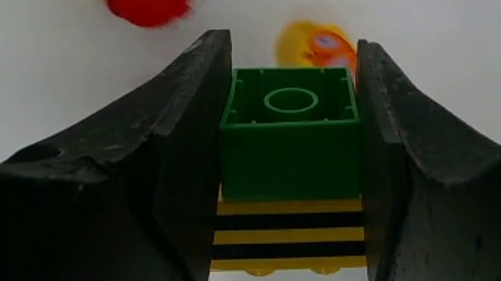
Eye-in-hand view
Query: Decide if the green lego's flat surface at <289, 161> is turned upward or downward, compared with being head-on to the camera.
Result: down
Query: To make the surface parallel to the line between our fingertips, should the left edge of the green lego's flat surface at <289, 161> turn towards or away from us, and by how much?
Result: turn it away from us by 1°
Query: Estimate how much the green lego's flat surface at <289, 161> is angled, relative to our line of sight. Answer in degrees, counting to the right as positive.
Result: -2
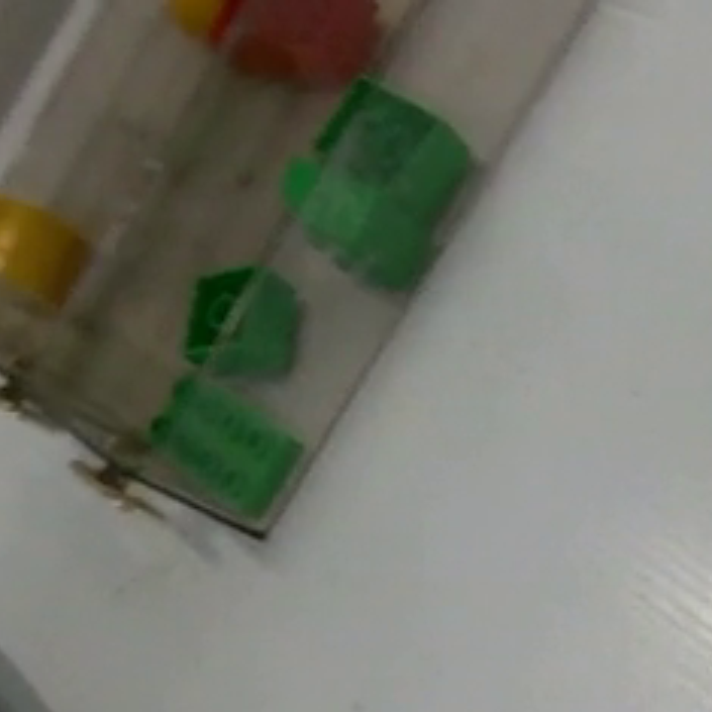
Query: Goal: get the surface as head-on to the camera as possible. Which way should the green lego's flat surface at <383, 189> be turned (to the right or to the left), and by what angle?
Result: turn it left by 38°
